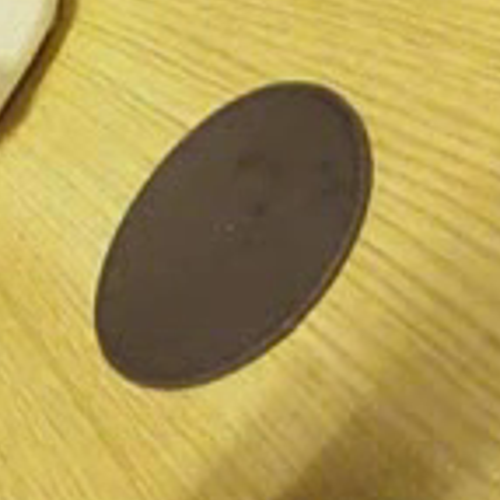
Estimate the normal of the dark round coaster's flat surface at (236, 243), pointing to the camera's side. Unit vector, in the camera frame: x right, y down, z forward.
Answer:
(-0.61, -0.41, -0.68)
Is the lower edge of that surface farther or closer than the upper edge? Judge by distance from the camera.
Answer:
closer
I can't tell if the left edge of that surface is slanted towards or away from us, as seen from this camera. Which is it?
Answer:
away
